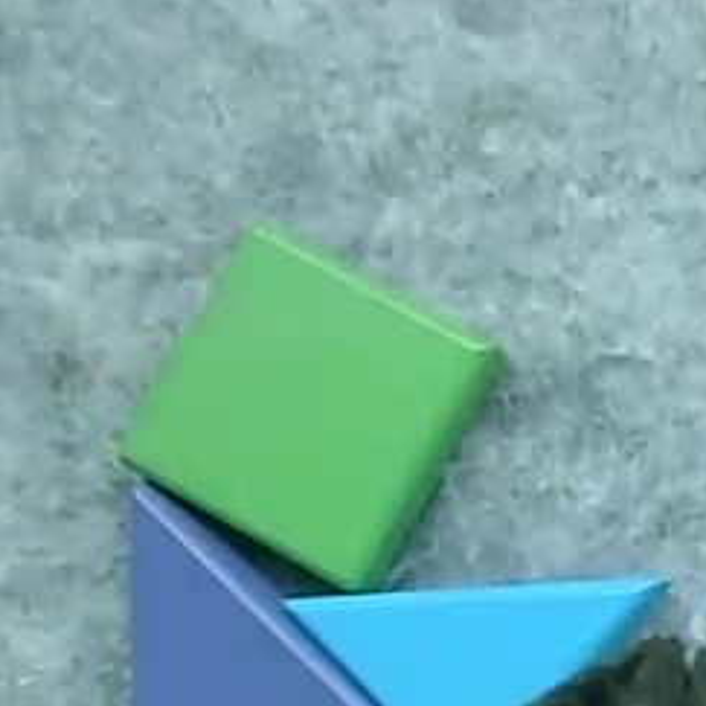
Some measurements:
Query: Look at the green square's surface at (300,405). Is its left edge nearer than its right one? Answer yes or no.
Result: no
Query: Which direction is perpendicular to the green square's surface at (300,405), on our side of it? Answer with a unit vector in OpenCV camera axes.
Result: [-0.34, -0.18, -0.92]
